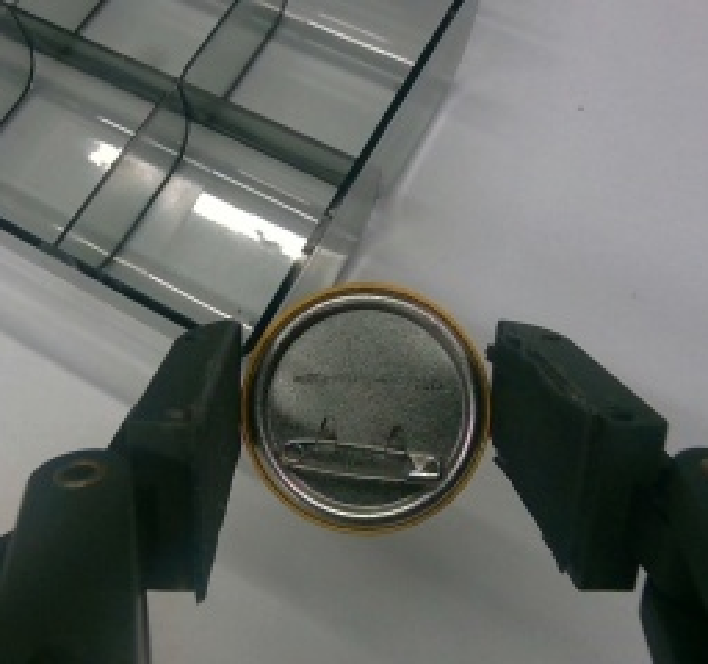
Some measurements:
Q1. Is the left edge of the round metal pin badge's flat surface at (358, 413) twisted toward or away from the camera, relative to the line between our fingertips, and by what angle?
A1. 6 degrees away from the camera.

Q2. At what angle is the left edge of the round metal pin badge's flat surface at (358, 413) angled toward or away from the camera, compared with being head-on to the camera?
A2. 2 degrees away from the camera.

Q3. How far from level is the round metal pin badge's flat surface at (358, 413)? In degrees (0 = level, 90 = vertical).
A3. 9 degrees.

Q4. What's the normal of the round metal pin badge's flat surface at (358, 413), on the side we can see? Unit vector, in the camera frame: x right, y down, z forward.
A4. [-0.04, -0.16, -0.99]

